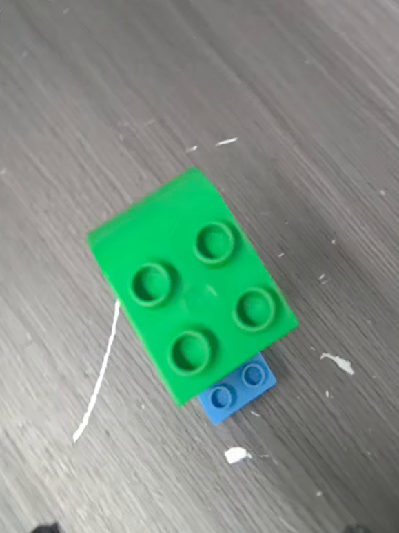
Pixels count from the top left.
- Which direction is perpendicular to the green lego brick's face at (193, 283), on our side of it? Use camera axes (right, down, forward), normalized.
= [-0.03, -0.23, -0.97]
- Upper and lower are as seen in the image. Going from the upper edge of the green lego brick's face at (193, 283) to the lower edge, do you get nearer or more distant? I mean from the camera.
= nearer
